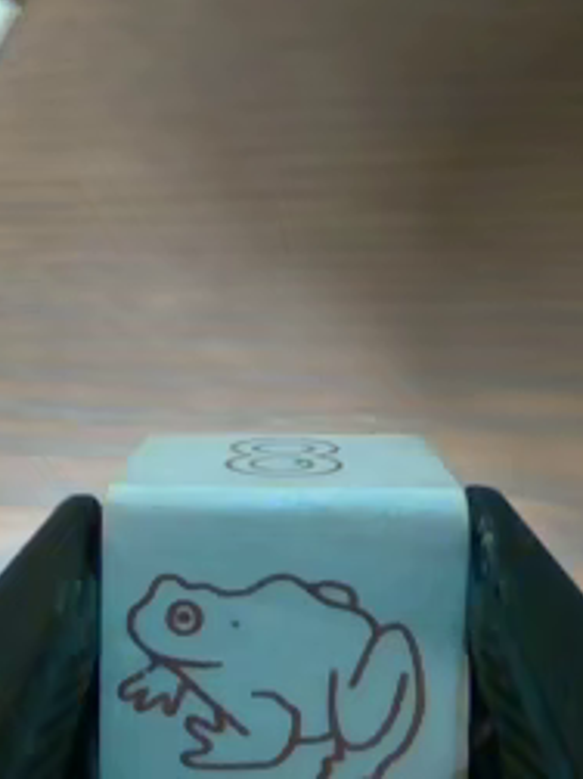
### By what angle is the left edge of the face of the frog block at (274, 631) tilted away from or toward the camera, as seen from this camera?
2 deg toward

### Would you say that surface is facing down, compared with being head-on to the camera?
yes

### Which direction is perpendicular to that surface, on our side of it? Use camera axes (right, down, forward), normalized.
(0.05, 0.14, -0.99)

